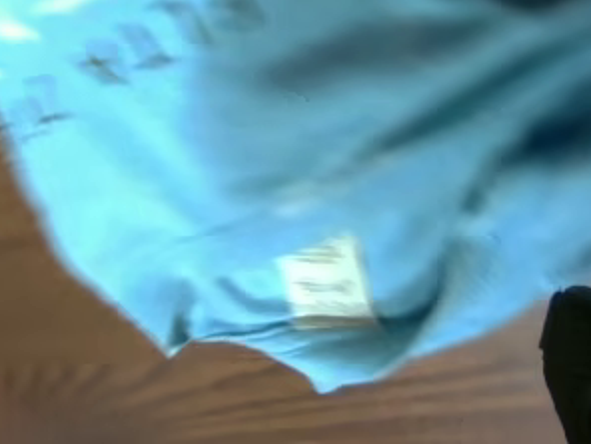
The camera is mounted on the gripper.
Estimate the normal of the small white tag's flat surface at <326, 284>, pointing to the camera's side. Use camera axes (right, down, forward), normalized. x=-0.18, y=0.61, z=-0.77
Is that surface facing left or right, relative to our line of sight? left
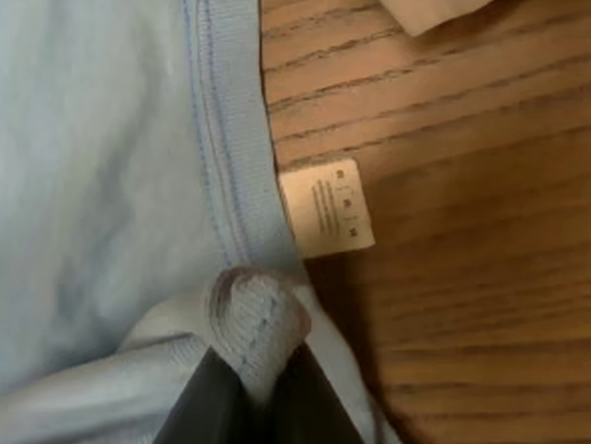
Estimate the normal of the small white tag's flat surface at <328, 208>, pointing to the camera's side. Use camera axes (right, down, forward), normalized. x=-0.18, y=0.18, z=-0.97
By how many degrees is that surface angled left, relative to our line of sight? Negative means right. 8
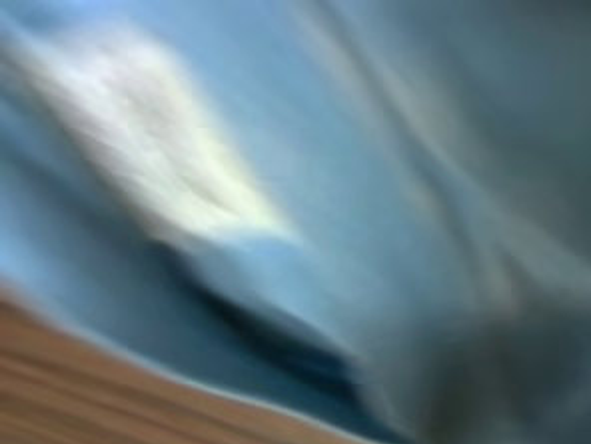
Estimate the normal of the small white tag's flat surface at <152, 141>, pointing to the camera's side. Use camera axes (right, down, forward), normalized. x=-0.57, y=0.38, z=-0.73
